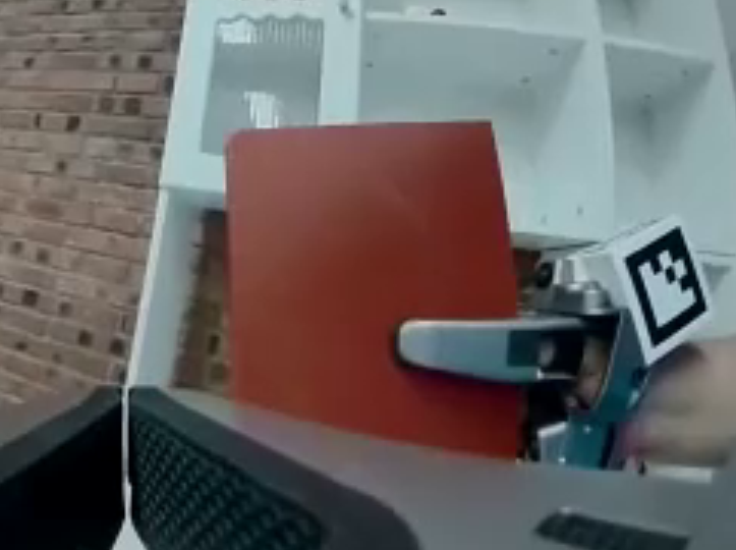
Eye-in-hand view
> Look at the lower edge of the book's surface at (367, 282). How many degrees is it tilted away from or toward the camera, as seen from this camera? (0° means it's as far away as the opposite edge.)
toward by 1°
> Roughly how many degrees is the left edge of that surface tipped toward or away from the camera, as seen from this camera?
toward by 17°
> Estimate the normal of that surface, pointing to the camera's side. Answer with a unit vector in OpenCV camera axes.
[0.30, -0.04, -0.95]
